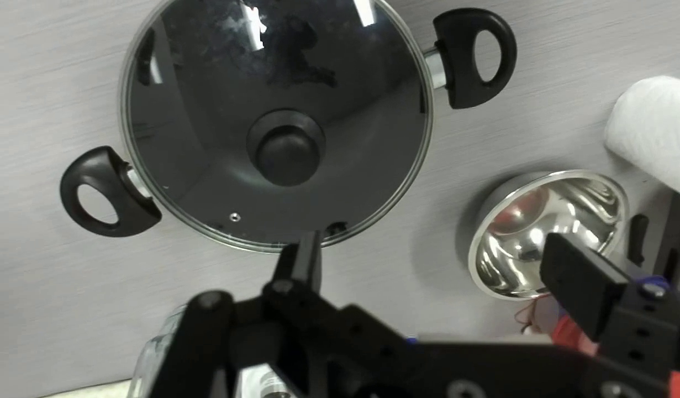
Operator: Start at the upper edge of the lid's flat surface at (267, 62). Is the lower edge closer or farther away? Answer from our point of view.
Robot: Farther away.
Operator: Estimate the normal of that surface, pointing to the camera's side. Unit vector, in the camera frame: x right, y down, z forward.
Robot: (0.07, 0.55, -0.83)
